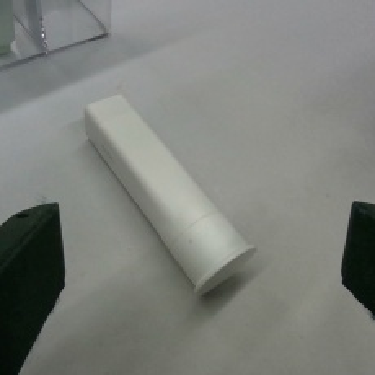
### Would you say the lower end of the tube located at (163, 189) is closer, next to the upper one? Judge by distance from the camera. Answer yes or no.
yes

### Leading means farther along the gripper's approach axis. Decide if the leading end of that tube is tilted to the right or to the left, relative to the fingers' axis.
left

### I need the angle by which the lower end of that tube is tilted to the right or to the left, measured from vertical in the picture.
35 degrees right

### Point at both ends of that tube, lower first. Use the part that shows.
(226, 279) and (98, 98)

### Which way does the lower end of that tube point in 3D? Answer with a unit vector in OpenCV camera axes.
[0.54, 0.73, -0.41]

